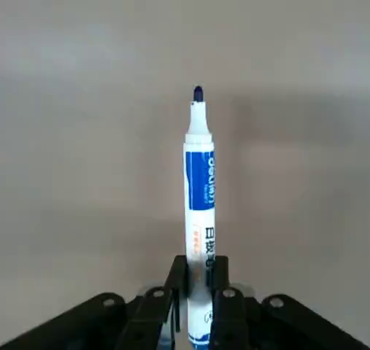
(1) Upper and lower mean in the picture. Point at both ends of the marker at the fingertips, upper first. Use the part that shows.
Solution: (199, 86) and (200, 349)
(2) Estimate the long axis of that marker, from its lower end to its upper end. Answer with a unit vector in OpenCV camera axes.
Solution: [-0.01, -0.99, -0.13]
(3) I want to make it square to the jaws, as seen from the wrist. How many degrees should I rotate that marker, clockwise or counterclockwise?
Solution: Turn it counterclockwise by 1°
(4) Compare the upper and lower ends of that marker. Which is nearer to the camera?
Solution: Upper
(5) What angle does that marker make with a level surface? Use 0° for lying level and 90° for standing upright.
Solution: 9°
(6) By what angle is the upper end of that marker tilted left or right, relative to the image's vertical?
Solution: 0°
